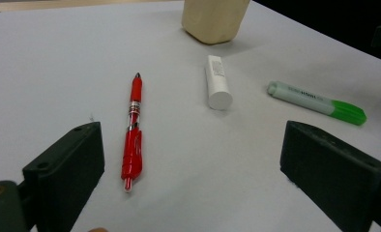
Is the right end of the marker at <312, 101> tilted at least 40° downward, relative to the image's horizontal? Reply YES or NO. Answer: NO
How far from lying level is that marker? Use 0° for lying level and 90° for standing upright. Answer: 0°.
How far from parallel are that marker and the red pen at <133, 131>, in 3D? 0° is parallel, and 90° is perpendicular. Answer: 66°.
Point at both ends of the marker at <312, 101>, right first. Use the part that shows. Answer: <366, 119> and <268, 86>
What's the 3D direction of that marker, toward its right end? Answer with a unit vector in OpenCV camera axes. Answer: (0.94, 0.34, -0.05)
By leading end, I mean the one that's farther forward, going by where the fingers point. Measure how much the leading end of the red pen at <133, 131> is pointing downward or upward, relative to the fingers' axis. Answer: Up by 29°.
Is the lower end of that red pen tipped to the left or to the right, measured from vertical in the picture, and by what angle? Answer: Left by 3°.
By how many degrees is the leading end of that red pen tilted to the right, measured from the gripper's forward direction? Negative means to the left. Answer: -6
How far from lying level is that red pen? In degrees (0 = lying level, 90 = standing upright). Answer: 1°.
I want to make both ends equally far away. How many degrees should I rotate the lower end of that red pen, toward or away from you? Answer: Turn it away from me by 43°.
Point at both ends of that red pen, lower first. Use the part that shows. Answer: <130, 191> and <136, 72>
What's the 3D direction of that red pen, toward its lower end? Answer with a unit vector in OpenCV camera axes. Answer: (0.14, 0.73, -0.67)
